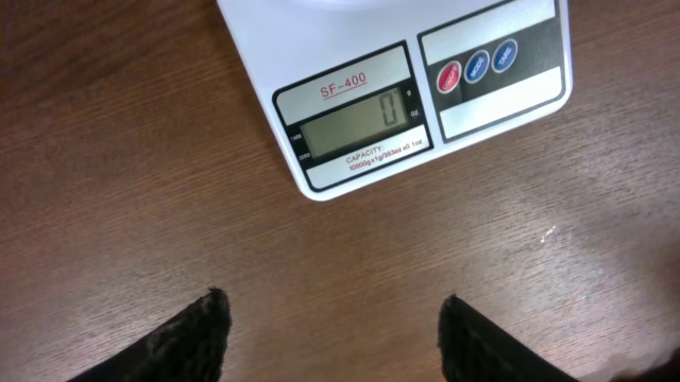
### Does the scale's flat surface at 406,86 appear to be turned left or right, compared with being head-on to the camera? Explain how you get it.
Normal (right, down, forward): [0.10, 0.35, -0.93]
Result: Right

